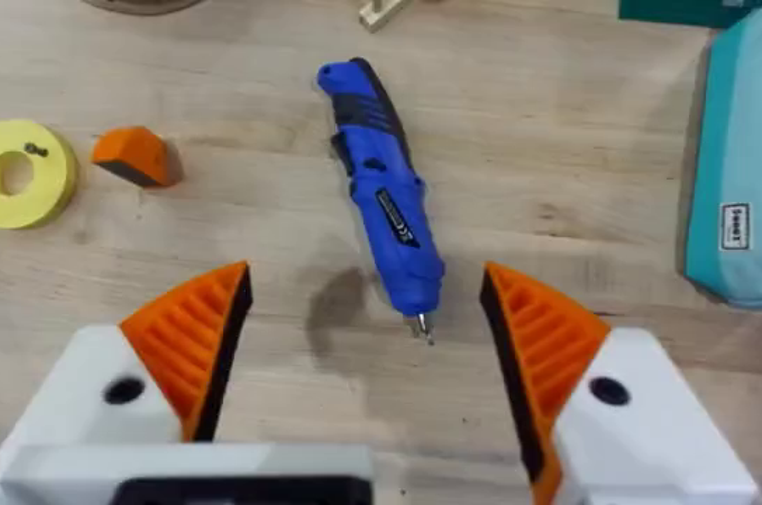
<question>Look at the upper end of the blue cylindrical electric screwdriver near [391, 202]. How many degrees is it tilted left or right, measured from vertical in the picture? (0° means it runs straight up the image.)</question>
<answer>16° left.</answer>
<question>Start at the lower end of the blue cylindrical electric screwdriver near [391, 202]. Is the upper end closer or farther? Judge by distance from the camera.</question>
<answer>Farther.</answer>
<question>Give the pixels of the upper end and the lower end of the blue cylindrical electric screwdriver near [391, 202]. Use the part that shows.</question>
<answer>[350, 56] and [431, 342]</answer>
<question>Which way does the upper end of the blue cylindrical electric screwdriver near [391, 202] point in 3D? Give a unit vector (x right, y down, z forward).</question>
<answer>[-0.26, -0.96, 0.12]</answer>
